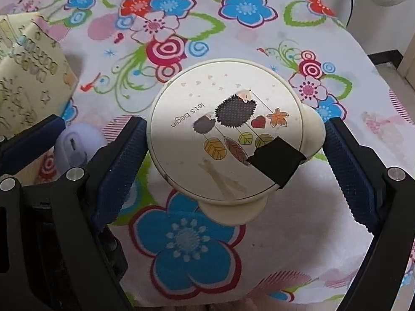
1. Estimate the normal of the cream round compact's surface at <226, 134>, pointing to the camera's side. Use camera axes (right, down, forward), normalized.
x=-0.11, y=-0.28, z=-0.96
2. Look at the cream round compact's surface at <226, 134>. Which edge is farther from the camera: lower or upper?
the upper edge
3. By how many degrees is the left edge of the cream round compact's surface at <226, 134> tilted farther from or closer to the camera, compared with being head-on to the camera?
3° farther from the camera
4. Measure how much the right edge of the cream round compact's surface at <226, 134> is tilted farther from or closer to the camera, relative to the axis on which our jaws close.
1° closer to the camera
